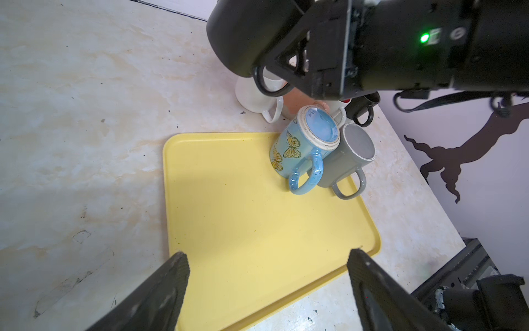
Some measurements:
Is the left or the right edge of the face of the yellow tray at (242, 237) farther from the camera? Right
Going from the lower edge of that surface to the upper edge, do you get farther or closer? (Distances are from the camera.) Farther
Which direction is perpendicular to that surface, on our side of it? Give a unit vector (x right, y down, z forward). [0.39, -0.45, -0.81]
